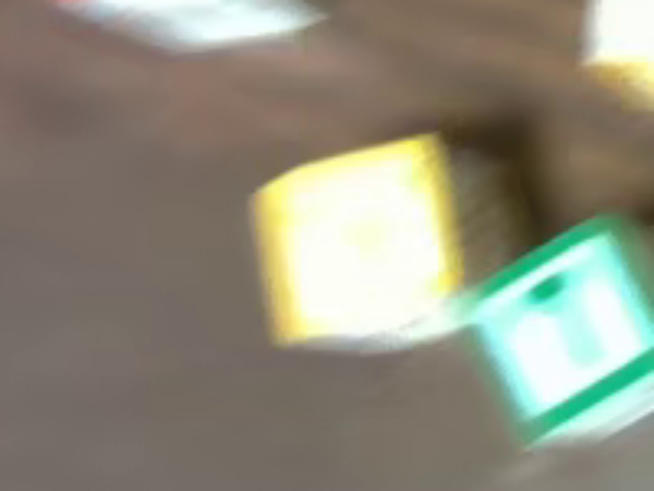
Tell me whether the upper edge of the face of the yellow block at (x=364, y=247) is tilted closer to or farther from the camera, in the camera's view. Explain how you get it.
Normal (right, down, forward): [-0.60, -0.21, -0.77]
Result: Farther
